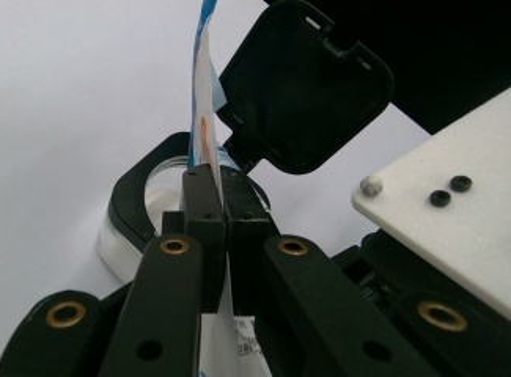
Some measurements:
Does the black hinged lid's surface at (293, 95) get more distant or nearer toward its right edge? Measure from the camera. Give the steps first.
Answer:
Normal (right, down, forward): x=-0.33, y=0.44, z=-0.84
Result: Nearer
